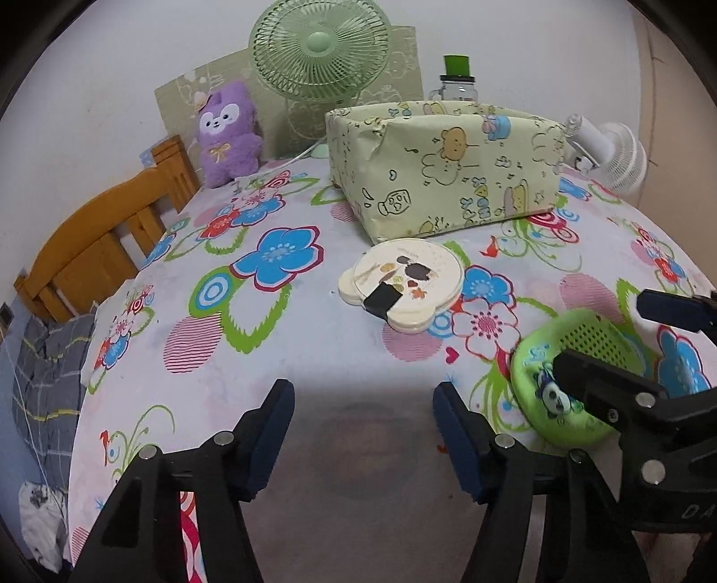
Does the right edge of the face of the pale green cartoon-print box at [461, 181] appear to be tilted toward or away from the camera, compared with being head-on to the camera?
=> Away.
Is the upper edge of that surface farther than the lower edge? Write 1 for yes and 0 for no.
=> 0
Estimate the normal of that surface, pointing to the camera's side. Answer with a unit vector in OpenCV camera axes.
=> [0.25, 0.67, -0.70]
